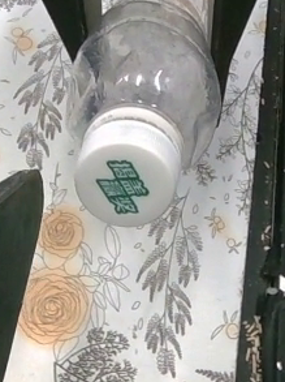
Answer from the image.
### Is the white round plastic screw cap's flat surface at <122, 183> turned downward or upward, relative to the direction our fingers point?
up

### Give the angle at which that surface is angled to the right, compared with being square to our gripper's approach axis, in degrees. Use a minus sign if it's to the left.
-1

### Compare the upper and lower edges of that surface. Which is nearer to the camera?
upper

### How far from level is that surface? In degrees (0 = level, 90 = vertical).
58°

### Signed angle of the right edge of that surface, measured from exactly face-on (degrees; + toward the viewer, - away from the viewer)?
7

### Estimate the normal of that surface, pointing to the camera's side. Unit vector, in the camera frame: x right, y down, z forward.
(-0.07, 0.57, -0.82)

